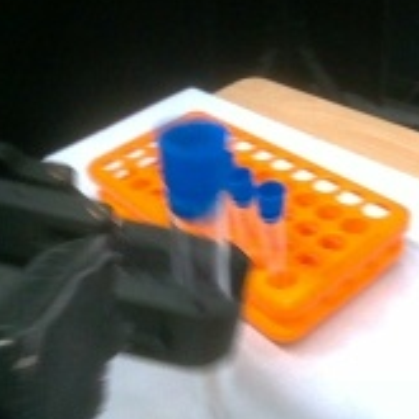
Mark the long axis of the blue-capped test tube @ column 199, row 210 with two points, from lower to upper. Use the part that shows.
column 203, row 297 and column 194, row 121
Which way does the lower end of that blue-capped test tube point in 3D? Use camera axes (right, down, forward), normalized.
x=0.03, y=0.86, z=0.50
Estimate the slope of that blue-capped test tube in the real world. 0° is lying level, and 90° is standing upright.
81°
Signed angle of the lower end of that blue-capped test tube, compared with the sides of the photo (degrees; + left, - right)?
-3
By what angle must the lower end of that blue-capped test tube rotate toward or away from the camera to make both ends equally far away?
Turn it toward the camera by 31°
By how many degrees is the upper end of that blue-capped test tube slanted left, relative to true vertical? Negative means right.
-8
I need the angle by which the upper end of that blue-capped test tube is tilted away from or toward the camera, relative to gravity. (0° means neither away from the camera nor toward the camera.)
Away from the camera by 6°
